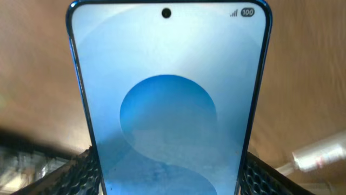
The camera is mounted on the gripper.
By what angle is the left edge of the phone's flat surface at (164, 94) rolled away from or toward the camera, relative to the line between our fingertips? Away by 2 deg
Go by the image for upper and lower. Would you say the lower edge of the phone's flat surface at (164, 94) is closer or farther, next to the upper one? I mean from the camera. Farther
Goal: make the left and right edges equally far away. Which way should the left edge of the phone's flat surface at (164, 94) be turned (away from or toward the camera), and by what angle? Turn it toward the camera by 5 deg
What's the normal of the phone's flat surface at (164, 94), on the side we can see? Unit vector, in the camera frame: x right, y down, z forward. (-0.04, 0.34, -0.94)
